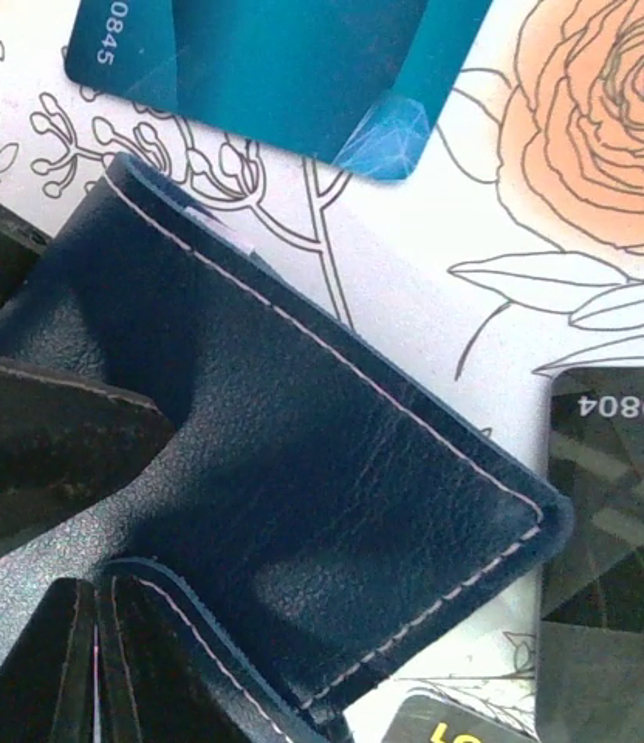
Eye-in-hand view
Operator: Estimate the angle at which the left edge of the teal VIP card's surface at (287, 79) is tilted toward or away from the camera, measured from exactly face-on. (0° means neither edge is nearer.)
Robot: Away by 7 degrees
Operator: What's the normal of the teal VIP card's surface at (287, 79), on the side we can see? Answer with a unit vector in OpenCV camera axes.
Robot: [-0.07, 0.19, -0.98]
